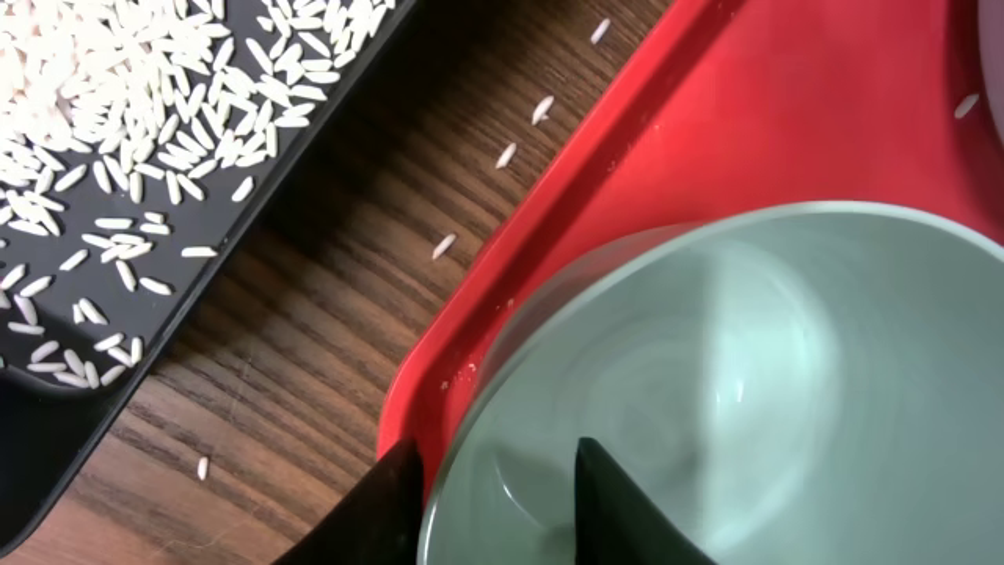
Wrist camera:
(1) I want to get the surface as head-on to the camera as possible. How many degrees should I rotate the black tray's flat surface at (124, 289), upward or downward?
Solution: Turn it 18° up
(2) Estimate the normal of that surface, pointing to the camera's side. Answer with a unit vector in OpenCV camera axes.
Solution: (0.15, 0.26, -0.95)
